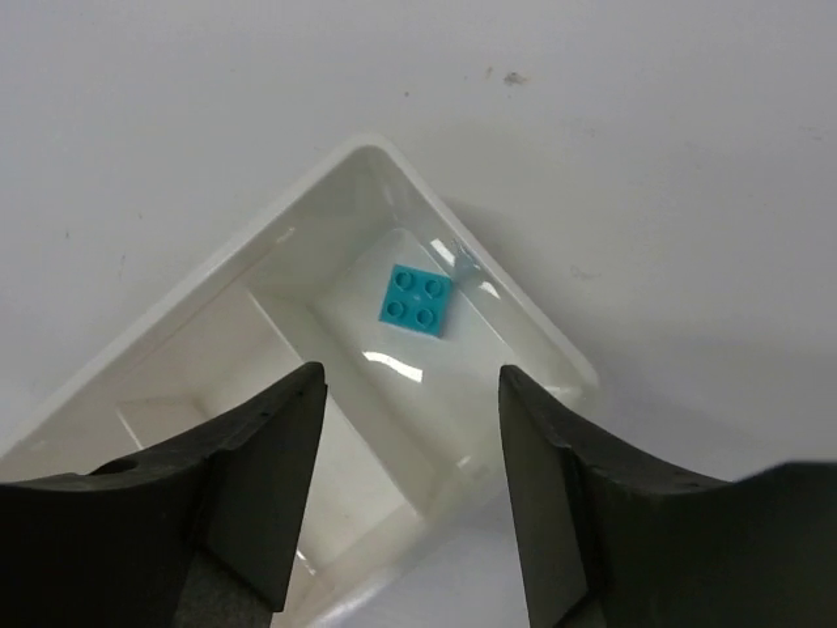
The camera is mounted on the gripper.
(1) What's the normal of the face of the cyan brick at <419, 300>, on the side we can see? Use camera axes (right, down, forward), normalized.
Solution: [-0.14, -0.11, -0.98]
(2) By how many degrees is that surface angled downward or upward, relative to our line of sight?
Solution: 8° upward
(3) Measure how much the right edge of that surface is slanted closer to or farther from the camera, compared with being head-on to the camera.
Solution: 8° closer to the camera
